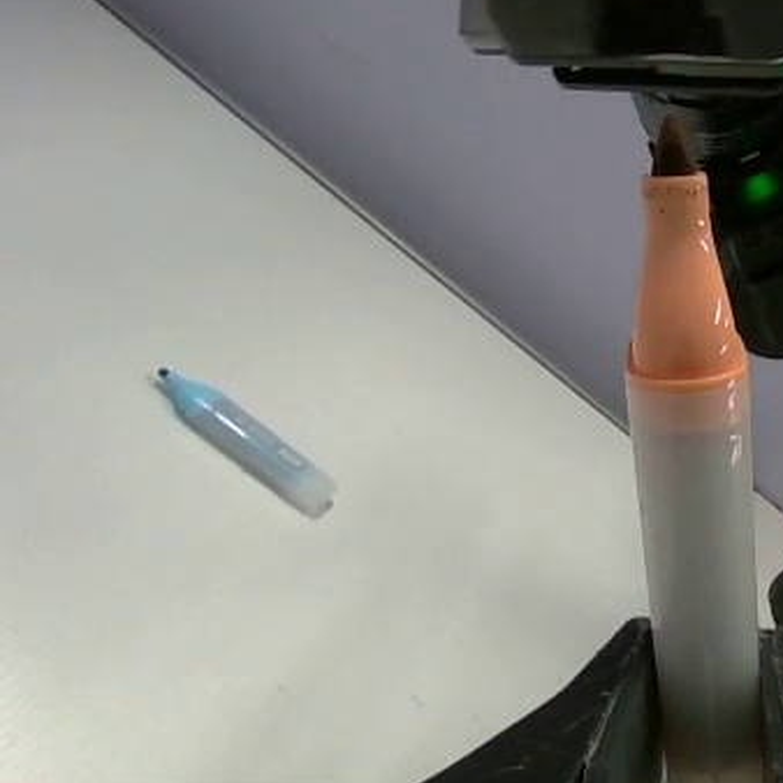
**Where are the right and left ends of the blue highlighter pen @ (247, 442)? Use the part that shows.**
(330, 506) and (157, 373)

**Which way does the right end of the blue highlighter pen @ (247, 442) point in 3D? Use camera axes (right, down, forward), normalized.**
[0.75, 0.64, -0.16]

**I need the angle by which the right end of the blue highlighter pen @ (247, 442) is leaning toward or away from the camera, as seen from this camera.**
13 deg toward the camera

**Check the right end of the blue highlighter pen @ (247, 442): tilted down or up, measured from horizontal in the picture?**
down

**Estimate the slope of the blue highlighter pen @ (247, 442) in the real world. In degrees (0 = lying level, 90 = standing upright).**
0 deg

